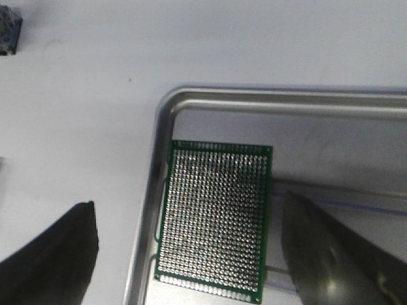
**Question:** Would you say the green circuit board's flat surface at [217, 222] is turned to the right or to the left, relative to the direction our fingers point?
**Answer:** left

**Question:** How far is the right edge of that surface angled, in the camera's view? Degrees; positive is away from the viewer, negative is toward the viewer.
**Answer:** -17

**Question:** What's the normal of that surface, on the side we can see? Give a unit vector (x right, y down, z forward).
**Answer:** (-0.33, -0.15, -0.93)

